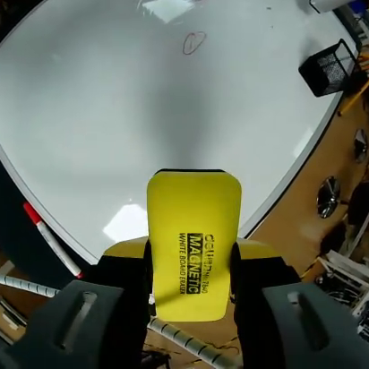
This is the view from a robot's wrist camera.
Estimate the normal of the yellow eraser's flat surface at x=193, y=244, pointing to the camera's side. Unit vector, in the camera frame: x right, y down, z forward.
x=-0.02, y=0.13, z=-0.99

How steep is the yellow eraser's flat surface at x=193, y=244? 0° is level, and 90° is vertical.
11°

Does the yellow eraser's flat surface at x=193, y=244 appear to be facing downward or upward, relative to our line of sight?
Down

